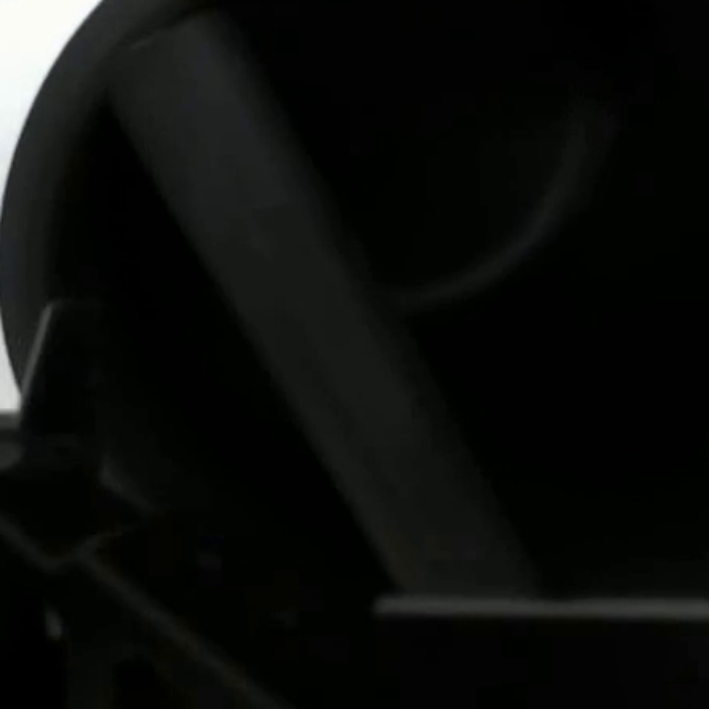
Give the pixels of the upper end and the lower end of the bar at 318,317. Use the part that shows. 158,32 and 490,623
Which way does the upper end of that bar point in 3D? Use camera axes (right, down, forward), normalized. (-0.45, -0.82, -0.35)
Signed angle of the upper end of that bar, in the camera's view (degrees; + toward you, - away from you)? 19
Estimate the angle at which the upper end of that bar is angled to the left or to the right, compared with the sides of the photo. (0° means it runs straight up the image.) to the left by 29°
